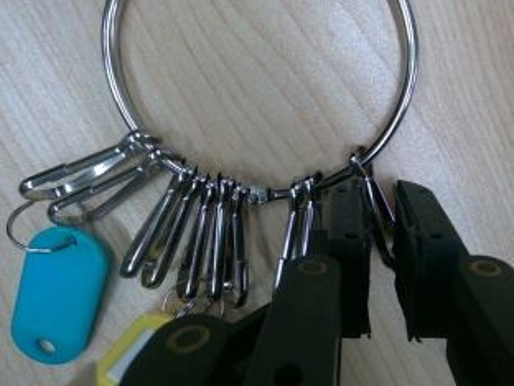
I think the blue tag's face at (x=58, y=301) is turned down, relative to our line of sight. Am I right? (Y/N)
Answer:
Y
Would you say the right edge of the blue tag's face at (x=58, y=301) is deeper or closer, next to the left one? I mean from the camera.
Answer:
closer
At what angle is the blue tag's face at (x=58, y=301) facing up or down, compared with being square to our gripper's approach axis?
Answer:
8° up
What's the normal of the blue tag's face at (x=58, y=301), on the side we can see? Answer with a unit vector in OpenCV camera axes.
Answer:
(-0.18, 0.19, -0.97)
